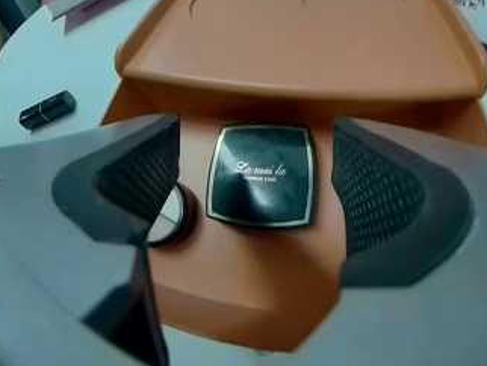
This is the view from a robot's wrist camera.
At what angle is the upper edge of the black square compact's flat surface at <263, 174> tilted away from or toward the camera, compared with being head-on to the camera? away by 7 deg
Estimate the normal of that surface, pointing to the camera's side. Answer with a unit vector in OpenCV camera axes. [-0.19, -0.10, -0.98]
